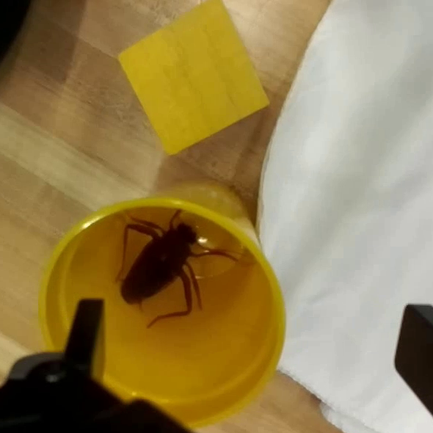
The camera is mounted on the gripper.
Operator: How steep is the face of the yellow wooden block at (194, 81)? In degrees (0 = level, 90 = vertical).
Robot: 4 degrees
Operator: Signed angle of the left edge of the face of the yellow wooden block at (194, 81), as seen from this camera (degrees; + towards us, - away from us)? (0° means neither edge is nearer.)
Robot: -6
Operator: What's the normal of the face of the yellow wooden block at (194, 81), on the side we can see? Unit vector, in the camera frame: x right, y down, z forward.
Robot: x=-0.06, y=0.26, z=-0.96
